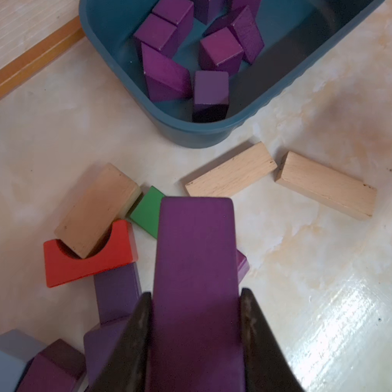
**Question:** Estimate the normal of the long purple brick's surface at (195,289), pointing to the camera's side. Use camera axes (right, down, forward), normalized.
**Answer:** (0.01, -0.32, -0.95)

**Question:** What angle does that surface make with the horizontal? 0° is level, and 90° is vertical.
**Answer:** 8°.

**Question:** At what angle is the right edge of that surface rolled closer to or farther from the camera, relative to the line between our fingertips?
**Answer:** 1° closer.

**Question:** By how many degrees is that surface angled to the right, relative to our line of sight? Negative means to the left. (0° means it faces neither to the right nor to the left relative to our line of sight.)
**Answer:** 0

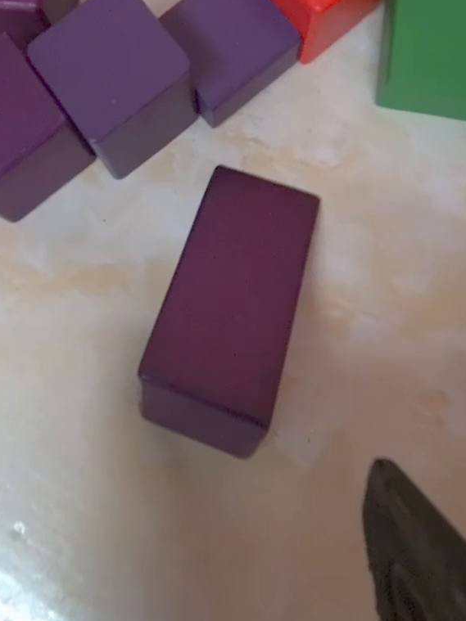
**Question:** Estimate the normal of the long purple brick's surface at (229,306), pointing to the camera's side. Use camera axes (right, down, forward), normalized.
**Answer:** (0.11, -0.40, -0.91)

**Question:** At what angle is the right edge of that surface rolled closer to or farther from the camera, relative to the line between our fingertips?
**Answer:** 1° farther.

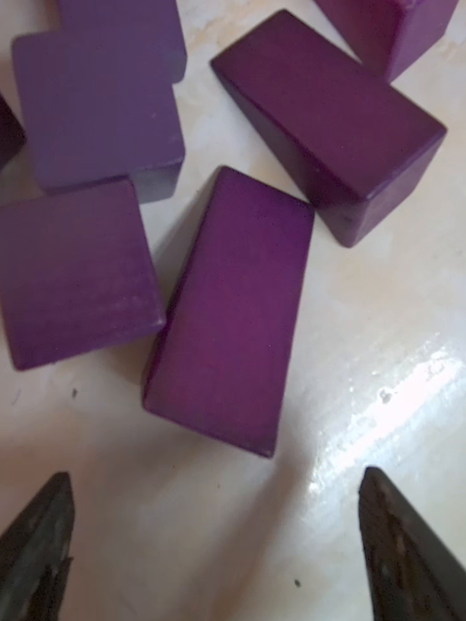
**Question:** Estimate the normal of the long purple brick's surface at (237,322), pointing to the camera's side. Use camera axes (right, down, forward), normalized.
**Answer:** (0.24, -0.28, -0.93)

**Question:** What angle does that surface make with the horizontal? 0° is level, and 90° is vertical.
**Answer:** 17°.

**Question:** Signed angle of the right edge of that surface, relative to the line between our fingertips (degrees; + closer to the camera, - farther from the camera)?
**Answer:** -12

